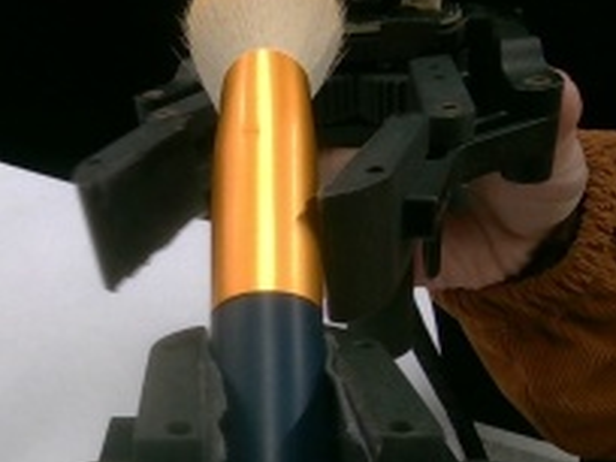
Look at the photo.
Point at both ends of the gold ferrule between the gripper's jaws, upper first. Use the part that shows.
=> (266, 49) and (263, 303)
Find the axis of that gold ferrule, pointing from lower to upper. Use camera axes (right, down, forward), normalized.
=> (-0.02, -0.85, 0.53)
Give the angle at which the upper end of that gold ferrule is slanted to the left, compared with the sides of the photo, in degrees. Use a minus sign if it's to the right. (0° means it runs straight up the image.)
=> -1
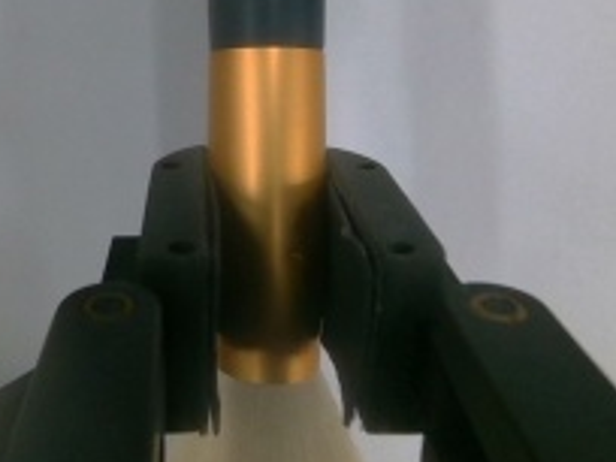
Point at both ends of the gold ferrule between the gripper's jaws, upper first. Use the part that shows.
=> (260, 47) and (278, 382)
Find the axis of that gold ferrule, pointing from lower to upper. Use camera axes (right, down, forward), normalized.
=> (-0.03, -0.96, -0.27)
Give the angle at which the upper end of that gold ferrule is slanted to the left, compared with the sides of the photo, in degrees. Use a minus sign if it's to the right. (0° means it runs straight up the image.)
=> 3
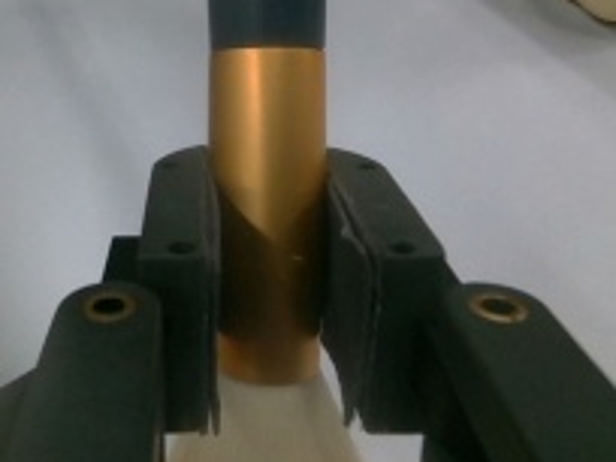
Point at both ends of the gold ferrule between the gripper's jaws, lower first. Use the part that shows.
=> (276, 382) and (264, 48)
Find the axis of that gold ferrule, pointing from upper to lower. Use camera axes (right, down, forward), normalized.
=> (0.01, 0.91, 0.40)
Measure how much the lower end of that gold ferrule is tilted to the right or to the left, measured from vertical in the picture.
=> right by 2 deg
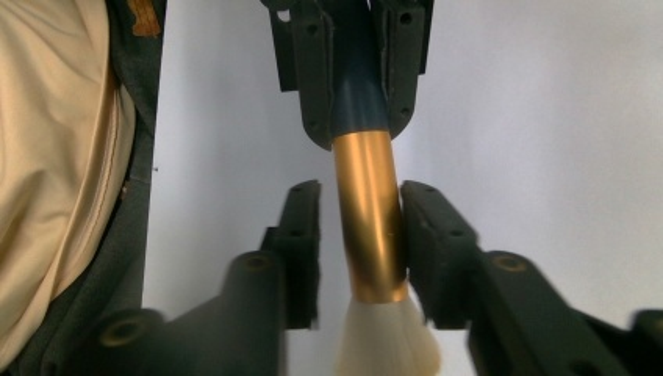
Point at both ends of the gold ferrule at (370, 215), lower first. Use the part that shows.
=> (378, 302) and (362, 132)
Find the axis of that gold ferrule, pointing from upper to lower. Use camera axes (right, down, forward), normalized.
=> (0.09, 0.99, -0.07)
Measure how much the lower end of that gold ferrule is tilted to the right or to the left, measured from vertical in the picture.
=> right by 6 deg
